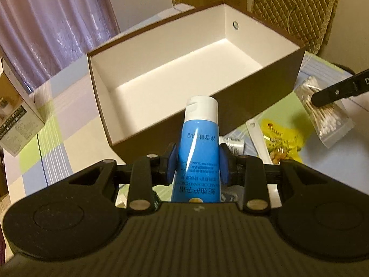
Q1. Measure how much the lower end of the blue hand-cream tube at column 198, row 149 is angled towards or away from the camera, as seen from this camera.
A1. 26° towards

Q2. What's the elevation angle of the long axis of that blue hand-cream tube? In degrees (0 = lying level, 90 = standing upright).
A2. 2°

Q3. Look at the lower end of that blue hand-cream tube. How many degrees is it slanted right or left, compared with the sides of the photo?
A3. 5° left

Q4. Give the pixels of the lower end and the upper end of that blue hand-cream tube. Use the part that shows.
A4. column 194, row 203 and column 203, row 96

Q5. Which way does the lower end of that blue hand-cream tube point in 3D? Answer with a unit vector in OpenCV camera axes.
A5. [-0.11, 0.88, -0.45]

